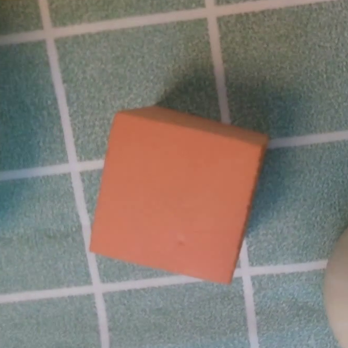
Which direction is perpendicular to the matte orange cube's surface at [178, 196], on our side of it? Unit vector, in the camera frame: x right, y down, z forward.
[-0.21, 0.20, -0.96]

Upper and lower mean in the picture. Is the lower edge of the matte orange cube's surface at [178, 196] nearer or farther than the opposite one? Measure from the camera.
farther

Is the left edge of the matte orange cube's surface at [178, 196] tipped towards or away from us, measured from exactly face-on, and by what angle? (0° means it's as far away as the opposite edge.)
away by 12°

